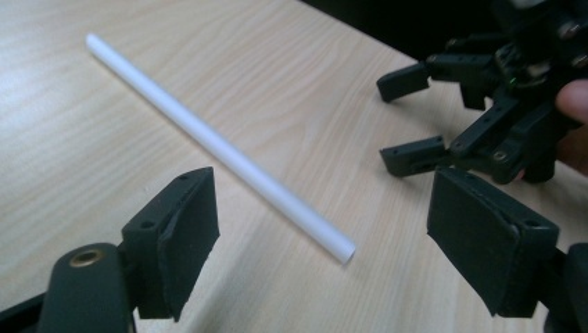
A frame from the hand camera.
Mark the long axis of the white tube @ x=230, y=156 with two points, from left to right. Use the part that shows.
x=85, y=37 and x=352, y=255
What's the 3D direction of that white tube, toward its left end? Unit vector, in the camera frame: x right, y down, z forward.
x=-0.77, y=-0.59, z=0.23
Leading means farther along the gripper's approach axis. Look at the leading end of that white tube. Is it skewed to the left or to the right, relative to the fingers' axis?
Left.
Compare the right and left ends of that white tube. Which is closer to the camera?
Right.
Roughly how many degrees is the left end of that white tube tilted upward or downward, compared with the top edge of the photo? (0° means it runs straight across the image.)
39 degrees up.
